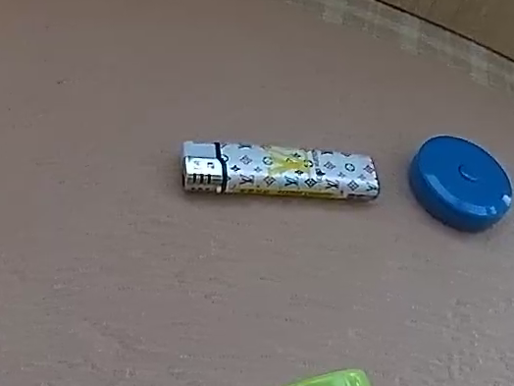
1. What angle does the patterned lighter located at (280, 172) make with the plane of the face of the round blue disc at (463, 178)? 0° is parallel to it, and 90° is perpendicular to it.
1°
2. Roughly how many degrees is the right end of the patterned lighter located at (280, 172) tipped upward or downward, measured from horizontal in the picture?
downward by 4°
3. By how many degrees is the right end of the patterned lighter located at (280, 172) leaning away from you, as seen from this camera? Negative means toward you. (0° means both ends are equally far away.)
15
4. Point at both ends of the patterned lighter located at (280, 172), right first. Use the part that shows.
(381, 181) and (180, 168)
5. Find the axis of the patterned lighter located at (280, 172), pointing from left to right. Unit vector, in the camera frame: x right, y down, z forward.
(0.97, 0.05, 0.22)
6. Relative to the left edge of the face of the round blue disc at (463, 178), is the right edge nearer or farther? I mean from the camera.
farther
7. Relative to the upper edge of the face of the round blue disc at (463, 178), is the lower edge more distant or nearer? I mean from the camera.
nearer
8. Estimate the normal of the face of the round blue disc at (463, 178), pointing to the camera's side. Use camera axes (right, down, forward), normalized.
(0.18, -0.64, -0.74)
